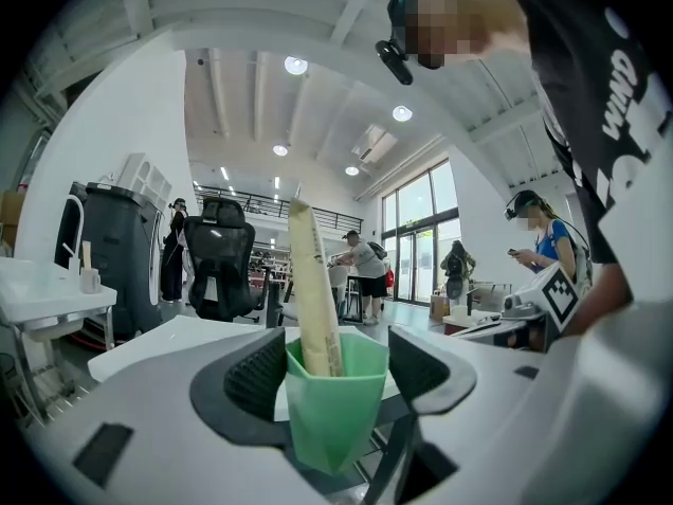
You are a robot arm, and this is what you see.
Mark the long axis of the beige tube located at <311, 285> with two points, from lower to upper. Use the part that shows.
<328, 378> and <299, 196>
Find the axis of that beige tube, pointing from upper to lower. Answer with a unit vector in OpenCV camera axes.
[0.18, 0.94, -0.30]
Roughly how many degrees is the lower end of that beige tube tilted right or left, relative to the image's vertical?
right by 9°
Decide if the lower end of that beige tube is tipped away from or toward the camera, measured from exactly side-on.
toward the camera
